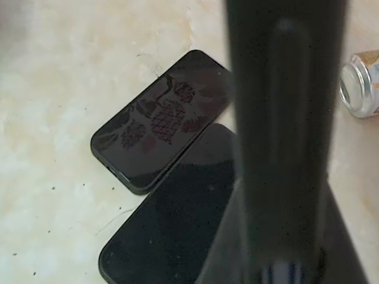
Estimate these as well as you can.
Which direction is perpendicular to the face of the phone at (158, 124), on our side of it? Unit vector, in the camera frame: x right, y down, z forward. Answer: (0.09, -0.52, -0.85)
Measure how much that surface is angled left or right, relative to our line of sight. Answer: right by 3 degrees
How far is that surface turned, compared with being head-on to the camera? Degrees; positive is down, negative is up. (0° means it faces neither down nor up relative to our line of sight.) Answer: -33
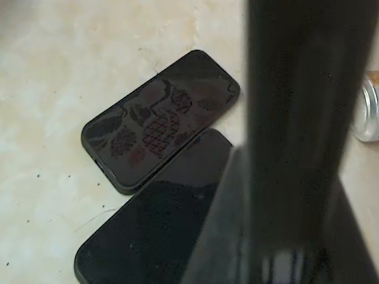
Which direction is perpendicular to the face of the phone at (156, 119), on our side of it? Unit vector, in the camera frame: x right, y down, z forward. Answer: (0.16, -0.54, -0.83)
